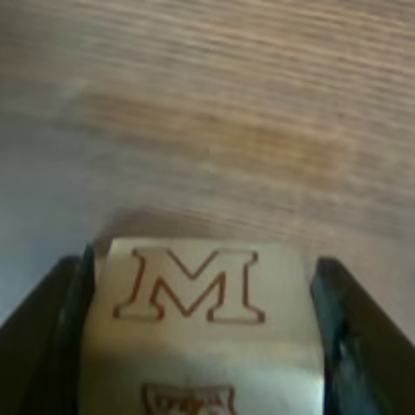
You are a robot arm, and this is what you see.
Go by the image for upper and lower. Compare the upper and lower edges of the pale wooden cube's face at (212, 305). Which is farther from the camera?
The upper edge
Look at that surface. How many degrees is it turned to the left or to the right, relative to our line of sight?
To the left by 1 degree
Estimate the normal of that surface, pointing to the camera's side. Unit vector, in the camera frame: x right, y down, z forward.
x=-0.02, y=-0.84, z=-0.55
